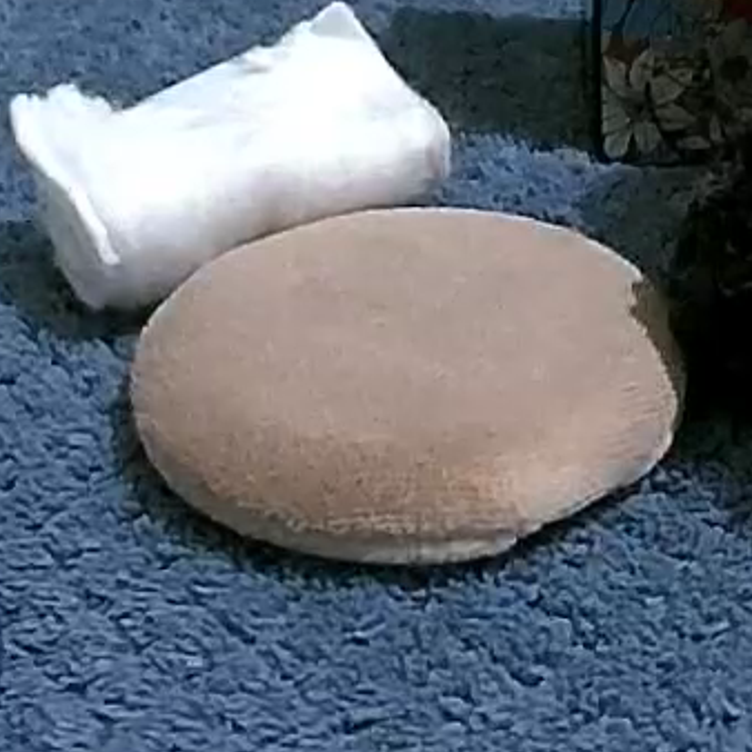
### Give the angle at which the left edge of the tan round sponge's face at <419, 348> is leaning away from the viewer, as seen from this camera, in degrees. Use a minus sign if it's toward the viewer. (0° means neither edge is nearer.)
3

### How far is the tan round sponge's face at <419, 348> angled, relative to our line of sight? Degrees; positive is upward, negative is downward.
56

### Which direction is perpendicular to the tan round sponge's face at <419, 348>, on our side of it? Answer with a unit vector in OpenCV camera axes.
x=-0.04, y=-0.81, z=-0.58

